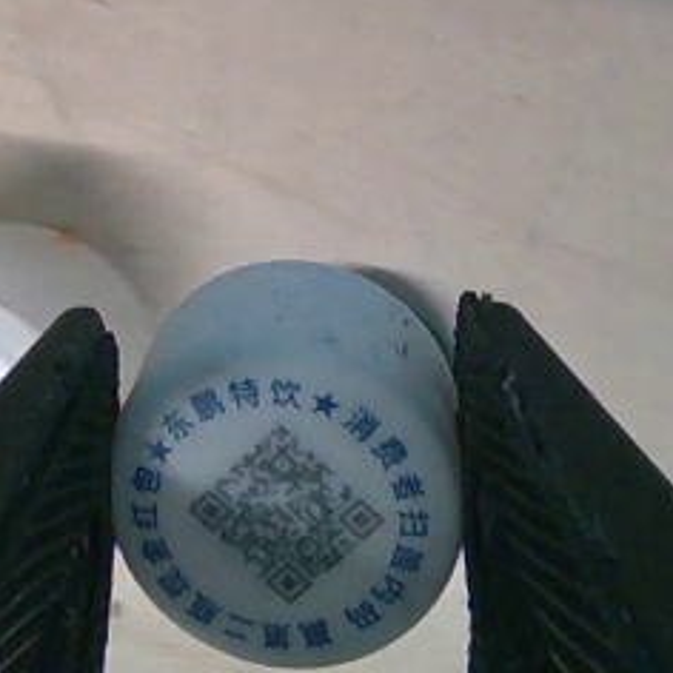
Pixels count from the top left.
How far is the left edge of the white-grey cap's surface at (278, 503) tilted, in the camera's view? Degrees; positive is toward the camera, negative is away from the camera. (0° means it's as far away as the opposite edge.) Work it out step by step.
Normal (right, down, forward): (-0.05, 0.38, -0.92)
Result: -6
